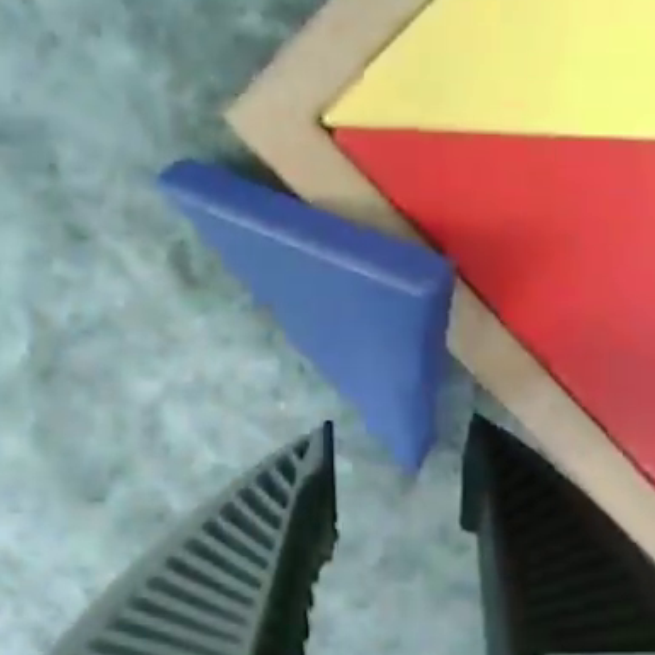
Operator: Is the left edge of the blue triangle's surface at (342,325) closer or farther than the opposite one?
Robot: farther
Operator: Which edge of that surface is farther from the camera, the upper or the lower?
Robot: lower
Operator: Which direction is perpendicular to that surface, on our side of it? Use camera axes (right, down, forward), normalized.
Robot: [-0.48, 0.62, -0.62]
